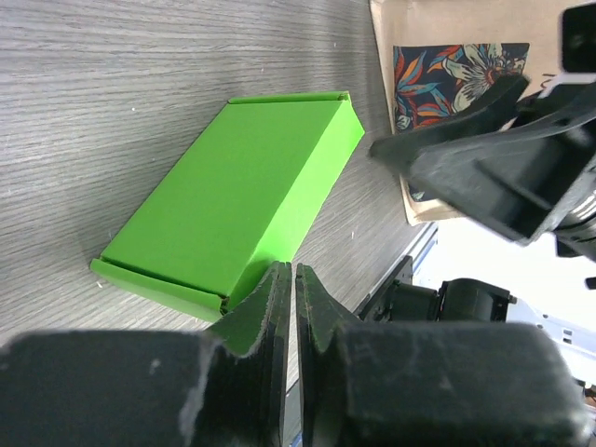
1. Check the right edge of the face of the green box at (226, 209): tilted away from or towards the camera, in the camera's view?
Towards the camera.
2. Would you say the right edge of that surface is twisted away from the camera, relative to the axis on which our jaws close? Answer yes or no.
No.
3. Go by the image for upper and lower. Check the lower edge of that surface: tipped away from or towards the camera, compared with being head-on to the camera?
Towards the camera.
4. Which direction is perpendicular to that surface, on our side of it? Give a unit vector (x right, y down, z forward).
[-0.31, -0.62, -0.72]
